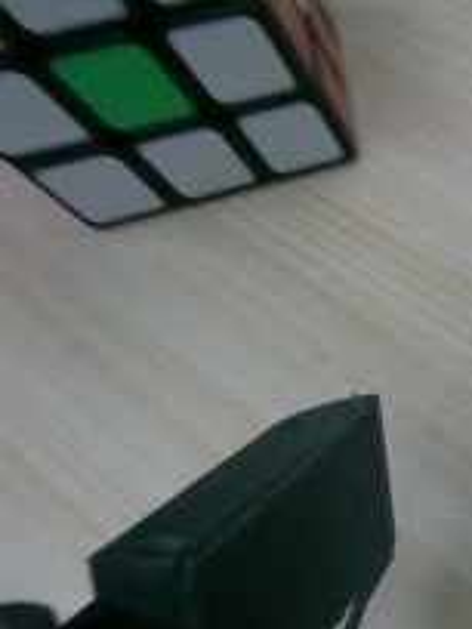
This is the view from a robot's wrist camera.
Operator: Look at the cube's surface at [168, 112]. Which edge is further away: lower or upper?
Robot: the lower edge
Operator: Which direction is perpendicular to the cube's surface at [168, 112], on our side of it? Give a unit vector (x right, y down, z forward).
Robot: [0.03, 0.80, -0.60]
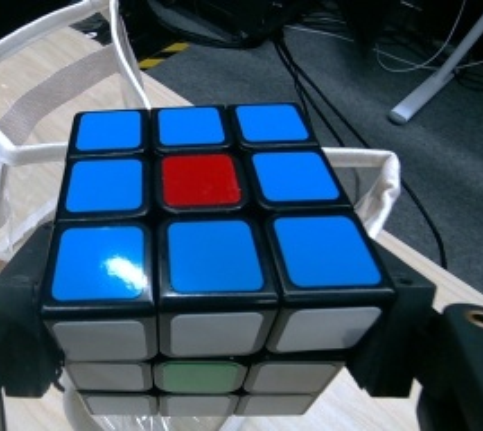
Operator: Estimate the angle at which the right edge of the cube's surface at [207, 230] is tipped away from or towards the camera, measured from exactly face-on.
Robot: 5° away from the camera
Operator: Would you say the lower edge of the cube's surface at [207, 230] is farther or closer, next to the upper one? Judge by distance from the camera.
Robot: closer
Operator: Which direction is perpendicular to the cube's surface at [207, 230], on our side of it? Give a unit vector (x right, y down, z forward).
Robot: [0.13, -0.63, -0.77]
